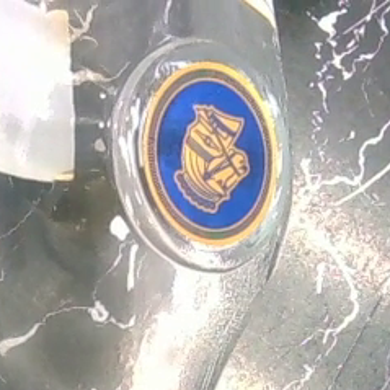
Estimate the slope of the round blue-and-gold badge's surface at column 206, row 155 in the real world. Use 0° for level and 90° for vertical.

21 degrees.

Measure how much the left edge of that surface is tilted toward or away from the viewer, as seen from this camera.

35 degrees toward the viewer.

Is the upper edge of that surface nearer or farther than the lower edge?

Farther.

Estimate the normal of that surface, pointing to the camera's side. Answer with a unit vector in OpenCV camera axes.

x=0.55, y=-0.16, z=-0.82

